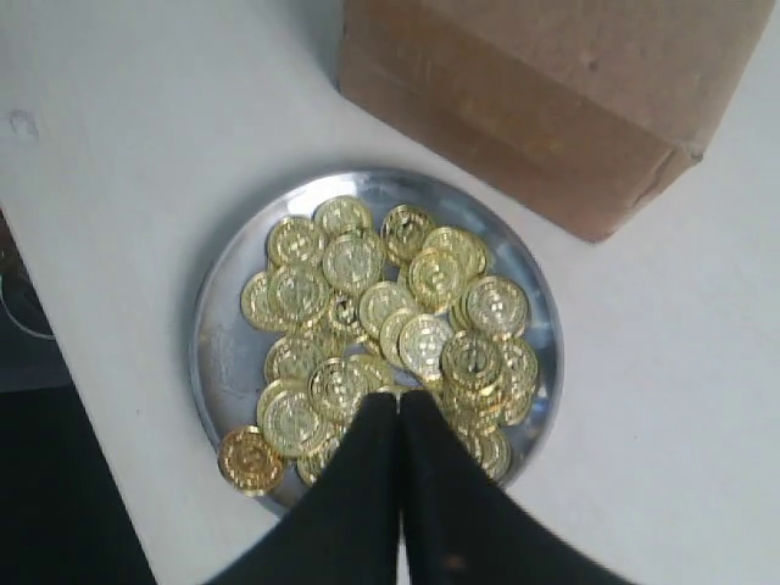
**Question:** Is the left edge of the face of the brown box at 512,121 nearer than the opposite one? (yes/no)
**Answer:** no

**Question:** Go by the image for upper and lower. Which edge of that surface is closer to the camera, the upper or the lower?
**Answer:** upper

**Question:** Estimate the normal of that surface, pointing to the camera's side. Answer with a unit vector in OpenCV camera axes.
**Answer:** x=-0.54, y=0.77, z=-0.35

